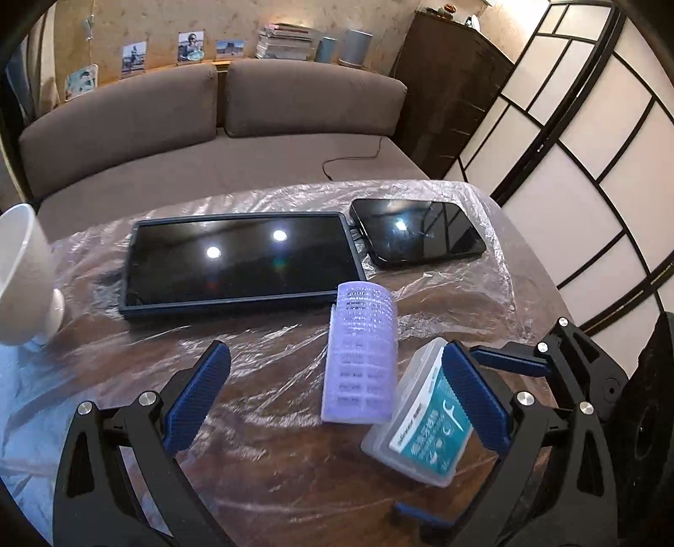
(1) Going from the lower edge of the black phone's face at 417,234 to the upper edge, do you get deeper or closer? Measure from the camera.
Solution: deeper
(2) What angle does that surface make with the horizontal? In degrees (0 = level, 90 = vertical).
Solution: 1 deg
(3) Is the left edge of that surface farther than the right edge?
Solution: no
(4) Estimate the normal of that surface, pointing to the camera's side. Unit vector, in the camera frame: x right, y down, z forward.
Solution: x=0.26, y=-0.55, z=-0.79
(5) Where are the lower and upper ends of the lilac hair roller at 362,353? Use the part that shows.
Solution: 356,425 and 366,281
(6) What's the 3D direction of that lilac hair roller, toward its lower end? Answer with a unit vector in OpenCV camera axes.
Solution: x=-0.10, y=0.84, z=-0.53
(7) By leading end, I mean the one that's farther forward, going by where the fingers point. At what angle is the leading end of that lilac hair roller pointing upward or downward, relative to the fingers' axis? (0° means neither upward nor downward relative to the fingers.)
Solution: 43 deg upward
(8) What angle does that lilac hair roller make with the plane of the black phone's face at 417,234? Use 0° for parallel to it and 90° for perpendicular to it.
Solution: 4 deg
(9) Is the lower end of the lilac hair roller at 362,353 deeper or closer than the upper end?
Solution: closer
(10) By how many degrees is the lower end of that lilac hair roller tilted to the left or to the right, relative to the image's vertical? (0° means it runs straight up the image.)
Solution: 4 deg to the left
